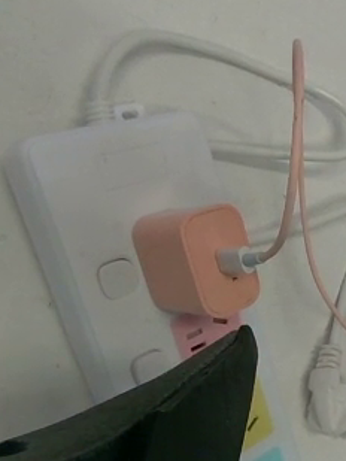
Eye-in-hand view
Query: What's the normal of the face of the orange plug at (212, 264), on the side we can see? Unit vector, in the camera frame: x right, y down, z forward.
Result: [0.44, -0.03, -0.90]
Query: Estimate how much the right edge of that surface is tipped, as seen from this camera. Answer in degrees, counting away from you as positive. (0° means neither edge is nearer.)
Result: 30
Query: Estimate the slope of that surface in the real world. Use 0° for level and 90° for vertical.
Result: 2°
